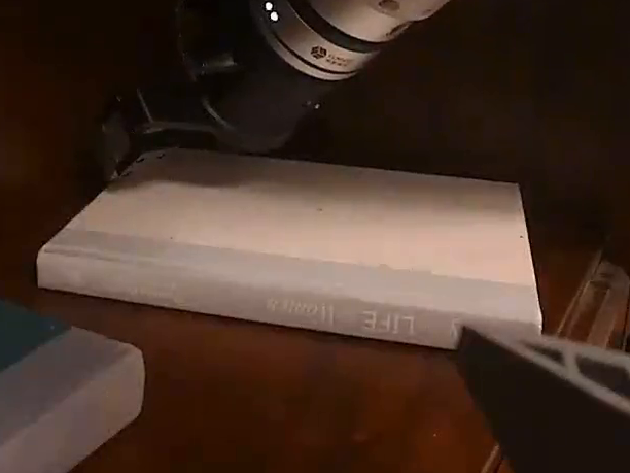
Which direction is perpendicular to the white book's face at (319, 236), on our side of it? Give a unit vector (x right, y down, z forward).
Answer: (0.07, -0.92, -0.39)
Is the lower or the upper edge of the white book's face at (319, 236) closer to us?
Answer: lower
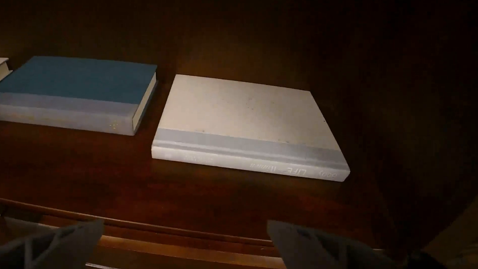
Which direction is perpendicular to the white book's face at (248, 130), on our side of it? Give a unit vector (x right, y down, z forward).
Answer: (0.19, -0.78, -0.60)
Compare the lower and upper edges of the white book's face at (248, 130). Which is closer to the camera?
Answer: lower
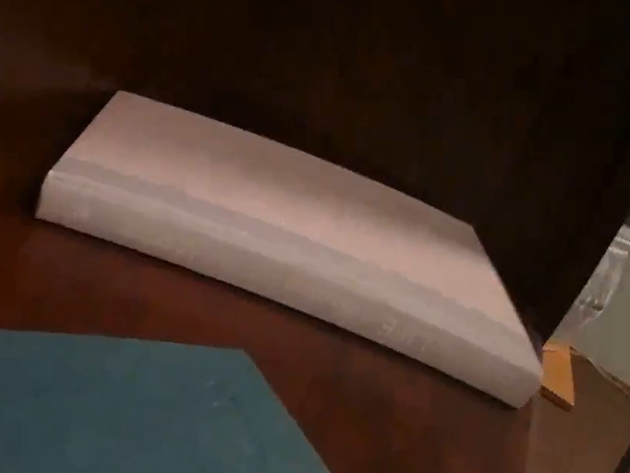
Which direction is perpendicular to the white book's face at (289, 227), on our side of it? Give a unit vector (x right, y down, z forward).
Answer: (0.42, -0.85, -0.31)
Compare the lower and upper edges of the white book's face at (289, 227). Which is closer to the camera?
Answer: lower
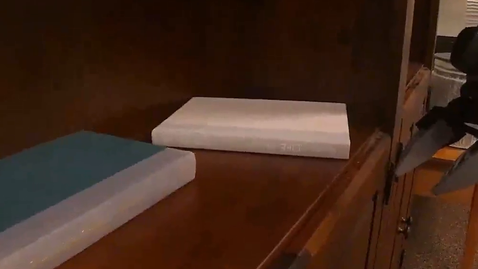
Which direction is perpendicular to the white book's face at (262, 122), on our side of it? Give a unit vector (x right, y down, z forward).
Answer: (0.01, -0.95, -0.32)
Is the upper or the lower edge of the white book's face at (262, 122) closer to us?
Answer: lower
